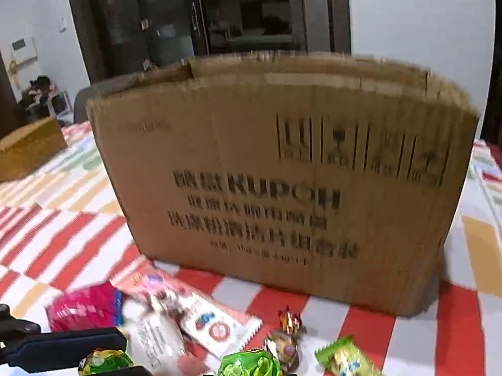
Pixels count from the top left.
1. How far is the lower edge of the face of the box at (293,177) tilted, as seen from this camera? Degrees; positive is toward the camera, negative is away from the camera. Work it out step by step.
Normal (right, down, forward): (-0.38, 0.51, -0.77)
Result: -30
